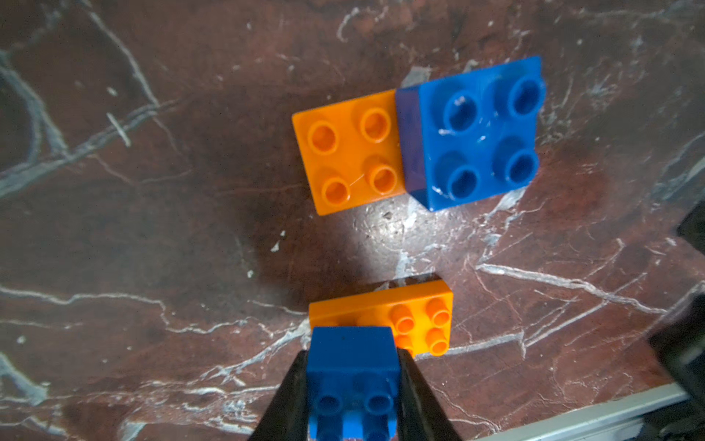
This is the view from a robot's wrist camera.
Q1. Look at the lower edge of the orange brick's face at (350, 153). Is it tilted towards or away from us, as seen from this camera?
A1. Away

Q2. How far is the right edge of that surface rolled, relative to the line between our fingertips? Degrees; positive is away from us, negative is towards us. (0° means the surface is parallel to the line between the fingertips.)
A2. 8

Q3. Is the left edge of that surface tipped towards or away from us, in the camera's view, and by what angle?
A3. Towards by 8 deg

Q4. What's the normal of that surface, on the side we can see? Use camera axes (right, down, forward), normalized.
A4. (0.14, 0.39, -0.91)

